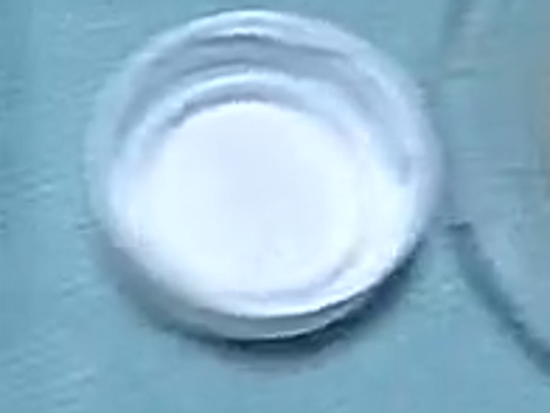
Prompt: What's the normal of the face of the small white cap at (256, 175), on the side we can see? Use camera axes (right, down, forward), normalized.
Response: x=0.13, y=-0.44, z=-0.89

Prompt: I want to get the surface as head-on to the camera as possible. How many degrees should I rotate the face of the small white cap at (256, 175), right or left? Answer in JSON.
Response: {"turn": "left", "degrees": 8}

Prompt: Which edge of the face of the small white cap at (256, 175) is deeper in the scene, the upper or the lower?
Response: upper

